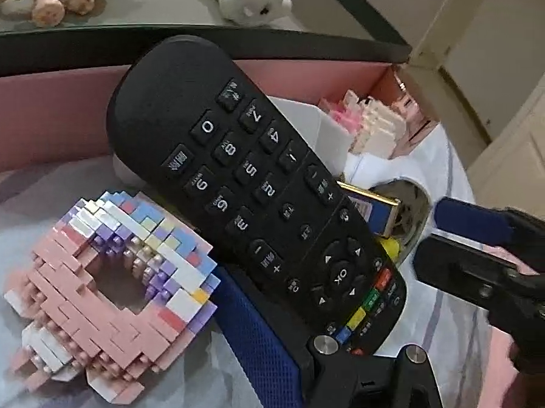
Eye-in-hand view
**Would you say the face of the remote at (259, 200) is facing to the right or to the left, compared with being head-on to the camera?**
Right.

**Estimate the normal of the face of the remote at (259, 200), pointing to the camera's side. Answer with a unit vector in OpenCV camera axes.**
(0.44, 0.16, -0.88)

